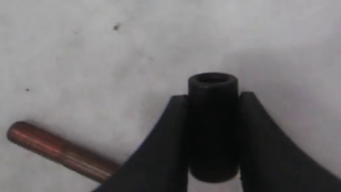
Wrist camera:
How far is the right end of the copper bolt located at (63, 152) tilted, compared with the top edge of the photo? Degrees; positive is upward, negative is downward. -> -26
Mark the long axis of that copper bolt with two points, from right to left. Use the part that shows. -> (114, 177) and (10, 127)
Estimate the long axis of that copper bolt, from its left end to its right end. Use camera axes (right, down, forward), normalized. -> [0.90, 0.42, -0.05]
